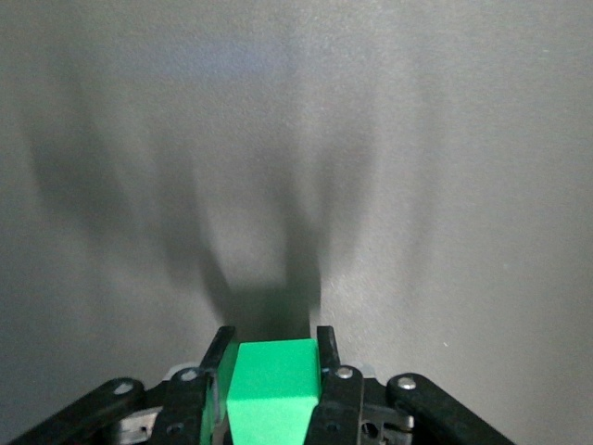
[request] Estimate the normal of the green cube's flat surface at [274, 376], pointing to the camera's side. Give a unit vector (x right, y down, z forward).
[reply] (-0.08, -0.92, -0.38)
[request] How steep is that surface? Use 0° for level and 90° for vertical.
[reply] 85 degrees
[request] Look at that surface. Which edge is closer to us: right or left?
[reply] right
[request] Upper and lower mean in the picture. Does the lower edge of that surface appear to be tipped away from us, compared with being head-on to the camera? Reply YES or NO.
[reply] NO
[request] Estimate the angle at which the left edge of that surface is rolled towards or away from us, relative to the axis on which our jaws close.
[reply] 3 degrees away
